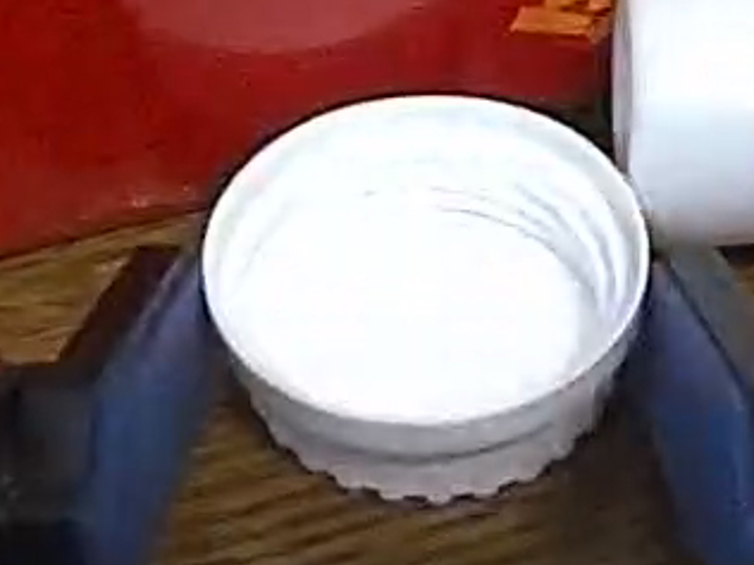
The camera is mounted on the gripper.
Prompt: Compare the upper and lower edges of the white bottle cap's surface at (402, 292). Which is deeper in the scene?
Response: upper

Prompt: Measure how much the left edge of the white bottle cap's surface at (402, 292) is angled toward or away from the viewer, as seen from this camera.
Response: 4° toward

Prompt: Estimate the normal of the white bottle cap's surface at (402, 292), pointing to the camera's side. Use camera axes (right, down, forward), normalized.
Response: (0.04, -0.62, -0.78)

